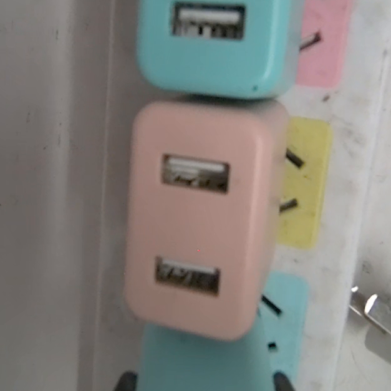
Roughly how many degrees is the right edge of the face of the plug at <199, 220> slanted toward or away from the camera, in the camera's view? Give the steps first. Normal (right, down, forward): [-0.26, 0.23, -0.94]
Result: 15 degrees toward the camera.
